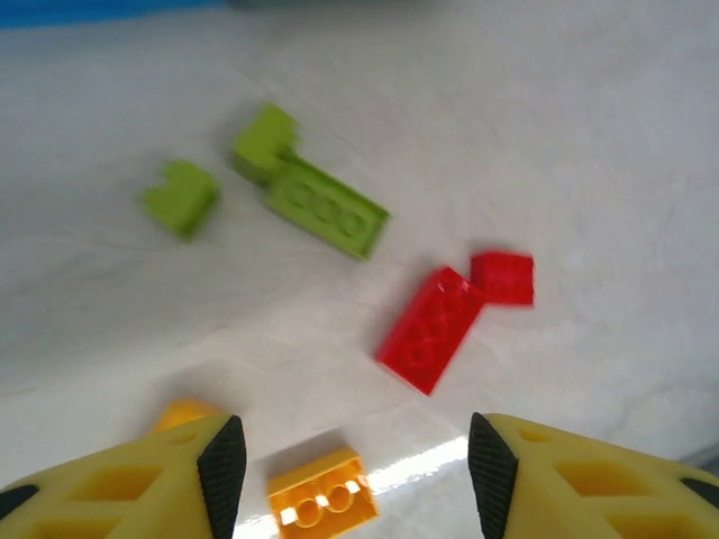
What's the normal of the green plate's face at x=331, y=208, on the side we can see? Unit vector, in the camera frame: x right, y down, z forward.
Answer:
x=0.22, y=-0.09, z=-0.97
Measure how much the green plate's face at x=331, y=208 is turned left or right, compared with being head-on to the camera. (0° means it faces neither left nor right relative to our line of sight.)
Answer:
9 deg right
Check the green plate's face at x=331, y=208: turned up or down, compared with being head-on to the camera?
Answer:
Up
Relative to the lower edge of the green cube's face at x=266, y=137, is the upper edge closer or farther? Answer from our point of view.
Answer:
Farther
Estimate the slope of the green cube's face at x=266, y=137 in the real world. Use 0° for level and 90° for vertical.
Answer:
1 deg
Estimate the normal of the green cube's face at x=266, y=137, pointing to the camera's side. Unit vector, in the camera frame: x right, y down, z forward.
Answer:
x=0.25, y=-0.11, z=-0.96
